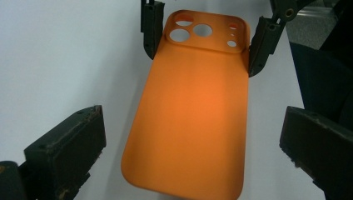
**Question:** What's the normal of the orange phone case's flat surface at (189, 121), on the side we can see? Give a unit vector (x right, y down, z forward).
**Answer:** (0.00, -0.42, -0.91)

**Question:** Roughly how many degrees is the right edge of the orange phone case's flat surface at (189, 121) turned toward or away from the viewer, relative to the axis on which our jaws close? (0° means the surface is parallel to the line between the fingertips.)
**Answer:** 0 deg.

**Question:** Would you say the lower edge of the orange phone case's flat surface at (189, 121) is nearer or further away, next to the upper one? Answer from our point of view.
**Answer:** Nearer.

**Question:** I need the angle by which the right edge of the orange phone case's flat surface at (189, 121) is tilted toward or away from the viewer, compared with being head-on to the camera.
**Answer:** 4 deg away.

